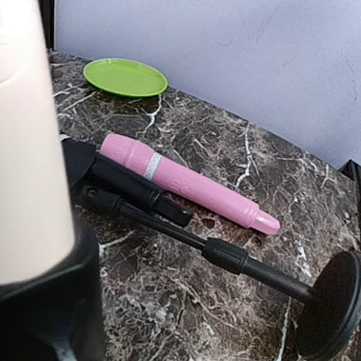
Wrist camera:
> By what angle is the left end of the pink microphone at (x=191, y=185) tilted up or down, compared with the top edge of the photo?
Up by 27°.
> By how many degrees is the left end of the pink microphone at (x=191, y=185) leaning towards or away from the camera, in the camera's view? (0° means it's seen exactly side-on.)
Towards by 6°.
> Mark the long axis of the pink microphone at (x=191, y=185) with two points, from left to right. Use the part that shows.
(x=103, y=143) and (x=277, y=232)
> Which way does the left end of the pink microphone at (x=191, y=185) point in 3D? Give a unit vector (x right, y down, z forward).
(-0.90, -0.43, -0.06)
